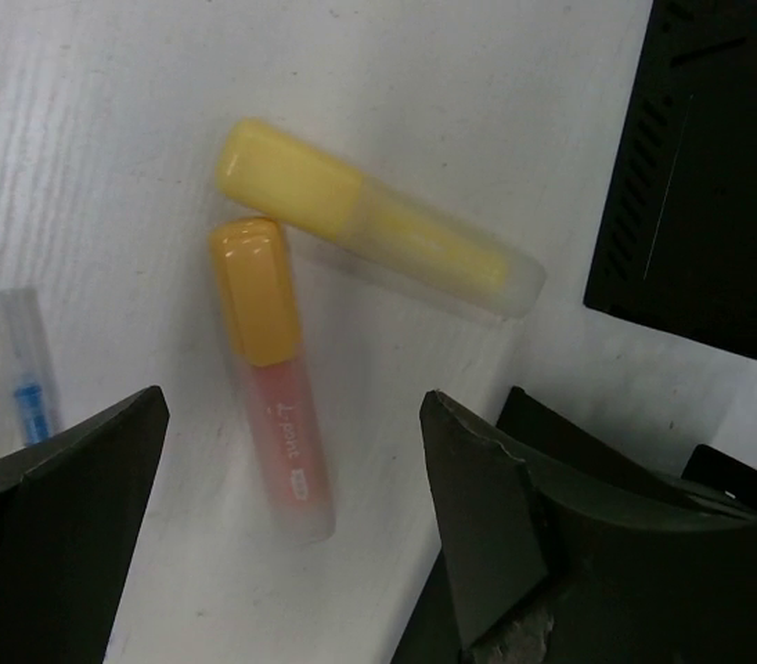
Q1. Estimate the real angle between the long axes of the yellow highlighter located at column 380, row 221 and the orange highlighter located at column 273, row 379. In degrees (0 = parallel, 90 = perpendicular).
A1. 55°

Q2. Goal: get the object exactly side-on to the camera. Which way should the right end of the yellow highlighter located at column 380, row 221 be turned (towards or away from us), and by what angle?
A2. turn it 22° towards us

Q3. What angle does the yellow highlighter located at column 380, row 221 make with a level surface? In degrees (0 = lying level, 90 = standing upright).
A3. 3°

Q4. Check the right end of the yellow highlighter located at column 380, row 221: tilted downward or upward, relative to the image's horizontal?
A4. down

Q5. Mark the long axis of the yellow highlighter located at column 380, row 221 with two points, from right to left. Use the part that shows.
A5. column 536, row 297 and column 224, row 147

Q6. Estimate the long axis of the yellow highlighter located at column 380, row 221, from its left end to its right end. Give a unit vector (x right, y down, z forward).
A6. (0.84, 0.34, 0.42)

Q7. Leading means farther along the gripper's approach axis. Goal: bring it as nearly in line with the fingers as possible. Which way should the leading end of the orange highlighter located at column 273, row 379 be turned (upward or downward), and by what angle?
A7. turn it 61° down

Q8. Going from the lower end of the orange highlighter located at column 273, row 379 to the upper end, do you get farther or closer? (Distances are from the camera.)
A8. closer

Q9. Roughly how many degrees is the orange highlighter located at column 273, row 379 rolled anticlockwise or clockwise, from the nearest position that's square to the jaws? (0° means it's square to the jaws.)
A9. 12° anticlockwise

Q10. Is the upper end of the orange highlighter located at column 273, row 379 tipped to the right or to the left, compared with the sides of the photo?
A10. left

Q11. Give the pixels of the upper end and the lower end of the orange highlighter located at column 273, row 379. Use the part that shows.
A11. column 237, row 220 and column 311, row 542

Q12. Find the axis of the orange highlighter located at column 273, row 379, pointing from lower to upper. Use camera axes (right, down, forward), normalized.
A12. (-0.13, -0.92, -0.36)

